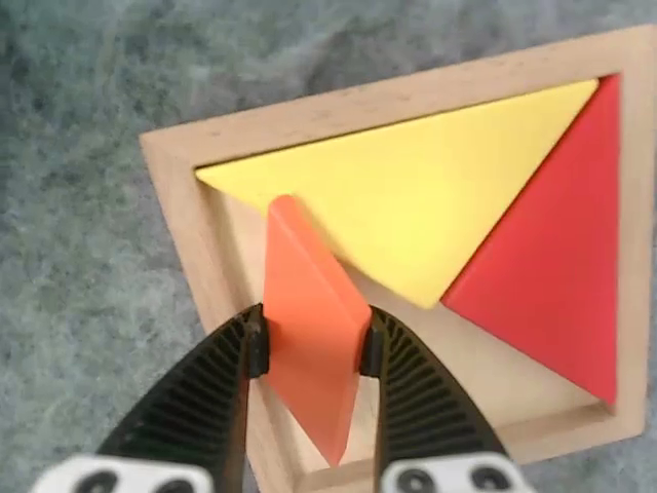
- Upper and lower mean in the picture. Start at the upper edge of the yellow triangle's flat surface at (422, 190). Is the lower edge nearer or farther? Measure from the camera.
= farther
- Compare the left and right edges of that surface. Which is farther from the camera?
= the right edge
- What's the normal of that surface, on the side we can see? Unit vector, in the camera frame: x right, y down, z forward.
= x=0.10, y=0.31, z=-0.94
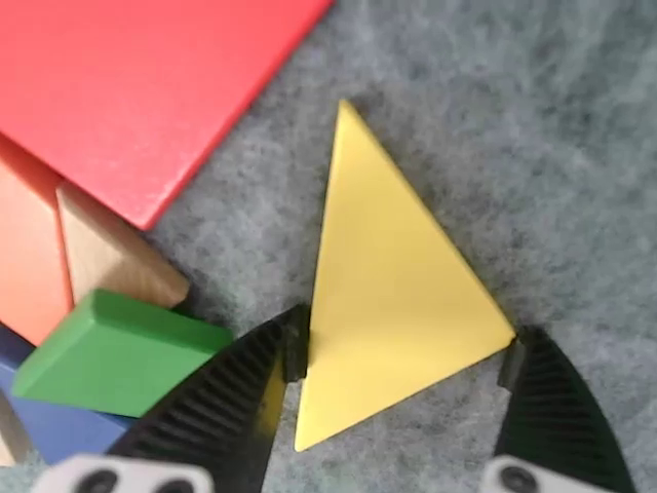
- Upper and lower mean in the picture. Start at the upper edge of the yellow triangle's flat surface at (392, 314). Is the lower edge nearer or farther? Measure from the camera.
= farther
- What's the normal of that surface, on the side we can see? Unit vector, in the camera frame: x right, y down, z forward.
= x=-0.03, y=0.51, z=-0.86
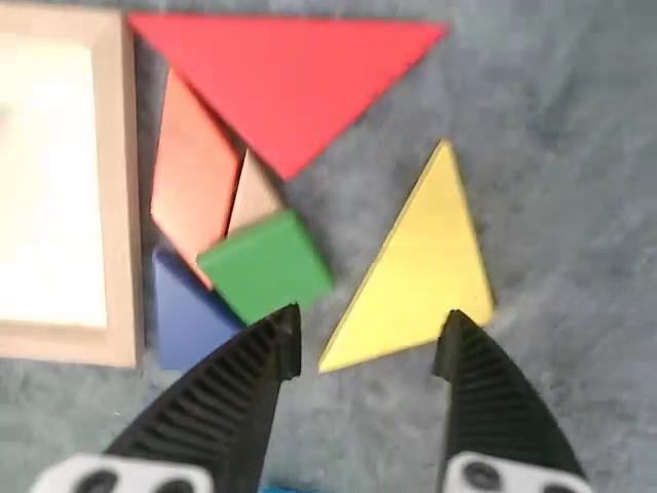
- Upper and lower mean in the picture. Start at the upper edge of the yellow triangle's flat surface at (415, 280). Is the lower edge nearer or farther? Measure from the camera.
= farther
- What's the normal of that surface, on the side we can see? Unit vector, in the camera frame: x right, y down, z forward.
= x=0.00, y=0.33, z=-0.94
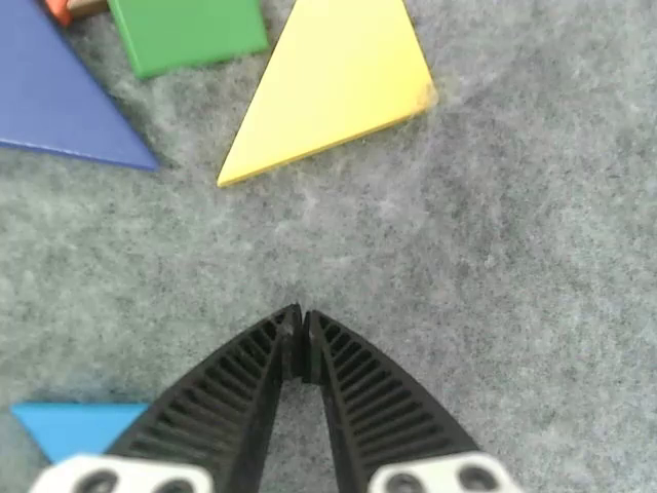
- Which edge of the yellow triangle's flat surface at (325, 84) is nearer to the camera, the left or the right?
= the left edge
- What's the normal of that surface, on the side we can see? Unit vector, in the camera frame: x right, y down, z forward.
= x=0.27, y=-0.01, z=-0.96
